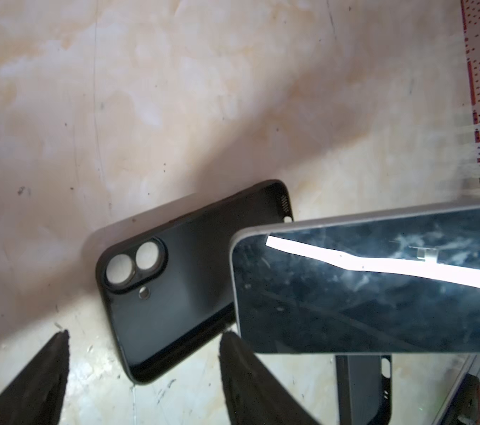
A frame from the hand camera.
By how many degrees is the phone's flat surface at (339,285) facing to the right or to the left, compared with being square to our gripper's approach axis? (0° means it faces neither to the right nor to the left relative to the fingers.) left by 6 degrees
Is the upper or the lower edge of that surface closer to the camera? upper
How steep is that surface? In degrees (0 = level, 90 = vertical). 34 degrees
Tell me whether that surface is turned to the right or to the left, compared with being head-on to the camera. right
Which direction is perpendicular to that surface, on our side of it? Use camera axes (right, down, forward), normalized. [0.27, 0.29, -0.92]
